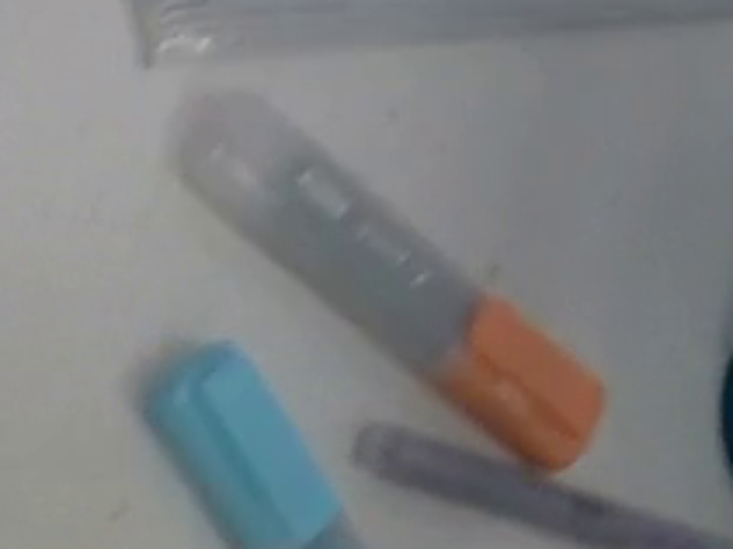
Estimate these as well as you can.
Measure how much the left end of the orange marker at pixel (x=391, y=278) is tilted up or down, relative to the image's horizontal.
Up by 40 degrees.
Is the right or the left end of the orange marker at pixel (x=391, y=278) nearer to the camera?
Left.
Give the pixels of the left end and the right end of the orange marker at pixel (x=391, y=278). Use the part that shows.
(x=189, y=110) and (x=590, y=444)
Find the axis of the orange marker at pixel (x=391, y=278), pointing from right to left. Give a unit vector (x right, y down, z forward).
x=-0.76, y=-0.61, z=-0.22
